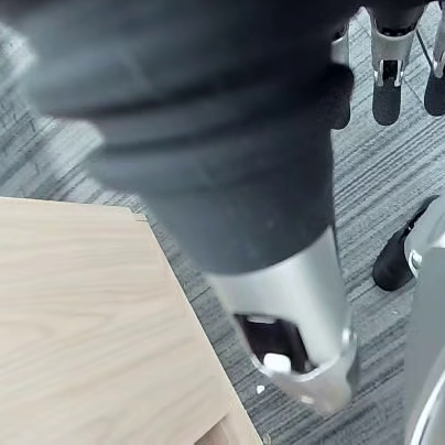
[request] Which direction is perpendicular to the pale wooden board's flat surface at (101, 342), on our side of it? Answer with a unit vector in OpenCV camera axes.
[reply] [0.73, -0.56, -0.40]
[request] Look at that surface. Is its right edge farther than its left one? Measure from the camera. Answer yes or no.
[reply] yes
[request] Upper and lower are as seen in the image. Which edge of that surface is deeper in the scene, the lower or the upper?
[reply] upper
